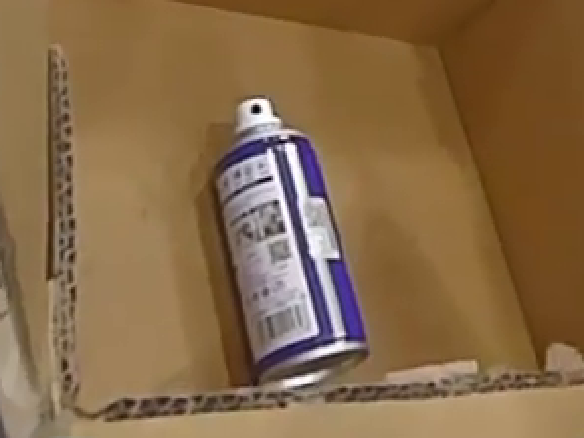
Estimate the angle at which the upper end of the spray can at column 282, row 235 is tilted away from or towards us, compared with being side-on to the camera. 18° away from us
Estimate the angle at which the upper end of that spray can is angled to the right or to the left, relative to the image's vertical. 14° to the left
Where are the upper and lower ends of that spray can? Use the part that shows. column 249, row 99 and column 318, row 382
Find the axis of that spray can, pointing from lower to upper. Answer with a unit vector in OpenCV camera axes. (-0.24, -0.92, 0.32)
